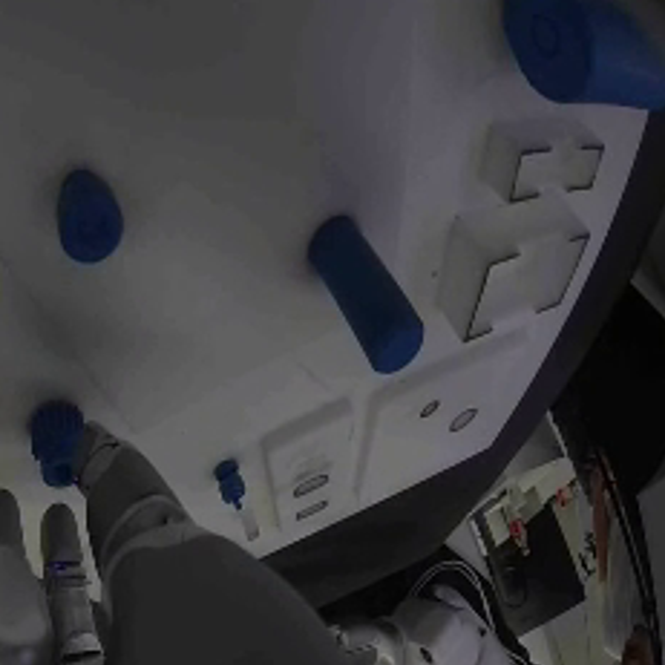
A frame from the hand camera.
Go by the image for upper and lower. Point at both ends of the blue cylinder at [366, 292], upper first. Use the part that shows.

[320, 226] and [408, 362]

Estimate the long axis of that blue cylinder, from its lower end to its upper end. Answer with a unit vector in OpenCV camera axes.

(-0.49, -0.71, 0.51)

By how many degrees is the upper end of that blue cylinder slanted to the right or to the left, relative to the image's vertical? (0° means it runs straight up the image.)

33° left

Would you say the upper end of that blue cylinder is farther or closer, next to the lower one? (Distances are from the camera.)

farther

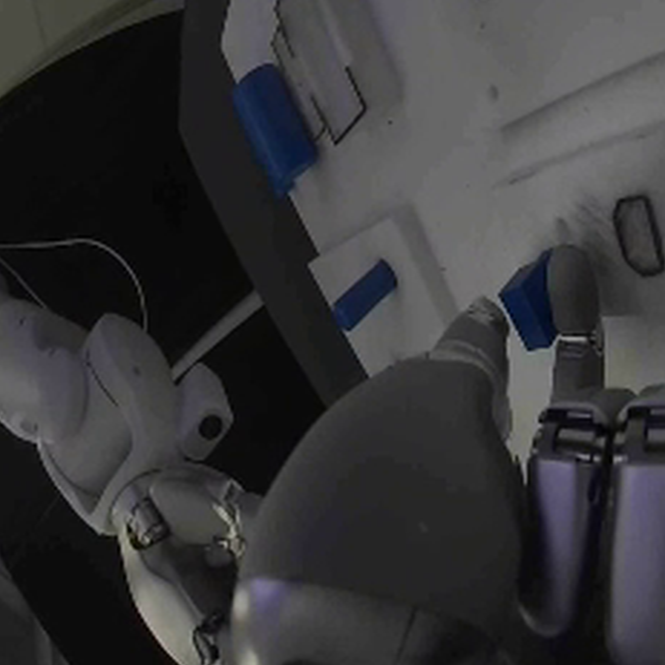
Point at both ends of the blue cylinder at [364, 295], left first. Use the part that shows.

[338, 321] and [391, 270]

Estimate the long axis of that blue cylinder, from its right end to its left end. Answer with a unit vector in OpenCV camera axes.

(-0.76, 0.60, -0.24)

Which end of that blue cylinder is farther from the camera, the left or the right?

right

